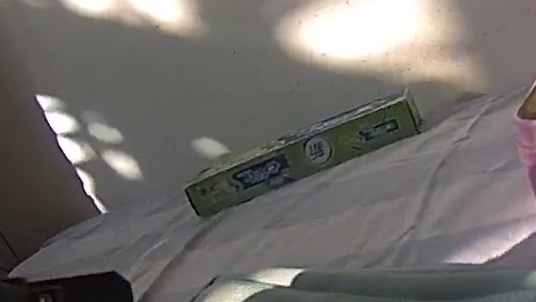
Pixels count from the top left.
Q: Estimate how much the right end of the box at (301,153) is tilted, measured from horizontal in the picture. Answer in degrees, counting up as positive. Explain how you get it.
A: Ends: right (416,107); left (189,202)
Result: 23
